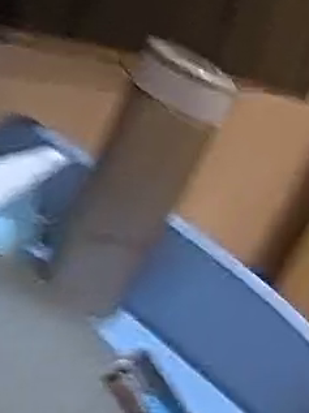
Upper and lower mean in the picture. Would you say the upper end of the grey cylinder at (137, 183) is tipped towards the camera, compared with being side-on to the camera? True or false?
true
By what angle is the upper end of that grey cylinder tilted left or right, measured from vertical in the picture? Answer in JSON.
{"direction": "right", "degrees": 25}
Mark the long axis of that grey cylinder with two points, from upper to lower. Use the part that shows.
(194, 56) and (74, 308)
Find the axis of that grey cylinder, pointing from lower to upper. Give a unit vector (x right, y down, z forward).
x=0.43, y=-0.84, z=-0.32
